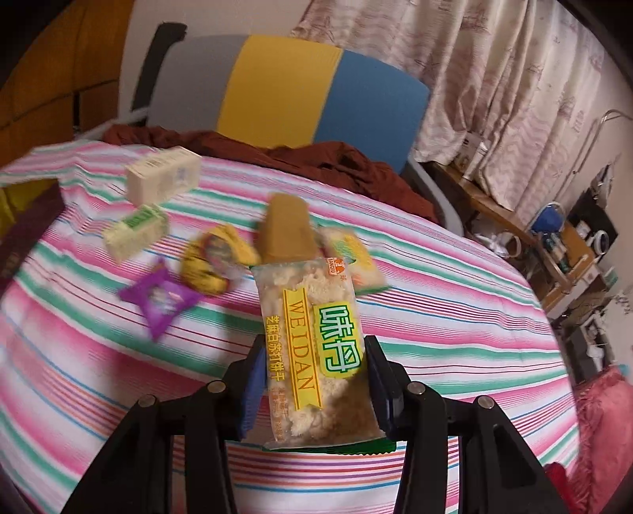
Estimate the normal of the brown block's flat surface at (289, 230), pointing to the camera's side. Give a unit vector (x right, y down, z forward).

x=0.29, y=-0.51, z=-0.81

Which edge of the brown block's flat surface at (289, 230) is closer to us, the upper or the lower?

Lower.

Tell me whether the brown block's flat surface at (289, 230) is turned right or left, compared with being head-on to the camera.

Right.

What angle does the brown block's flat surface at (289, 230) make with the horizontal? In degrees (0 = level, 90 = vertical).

15 degrees.

